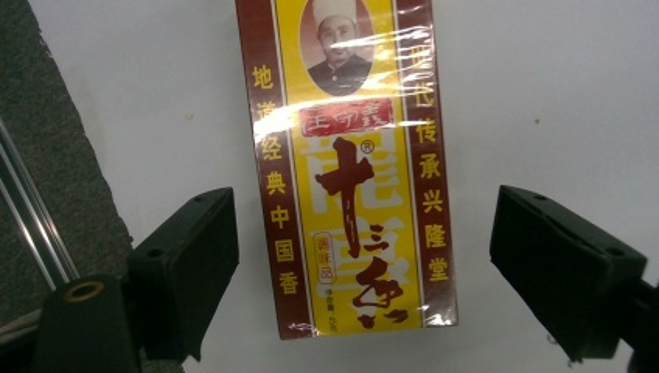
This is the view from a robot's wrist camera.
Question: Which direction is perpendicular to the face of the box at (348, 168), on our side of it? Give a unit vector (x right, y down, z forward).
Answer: [-0.05, 0.09, -1.00]

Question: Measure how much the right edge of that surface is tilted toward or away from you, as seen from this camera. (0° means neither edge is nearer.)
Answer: 0 degrees.

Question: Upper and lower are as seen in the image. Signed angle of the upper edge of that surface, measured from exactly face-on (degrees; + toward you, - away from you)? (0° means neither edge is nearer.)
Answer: 2

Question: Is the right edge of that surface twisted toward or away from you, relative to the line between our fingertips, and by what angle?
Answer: Toward me by 3 degrees.

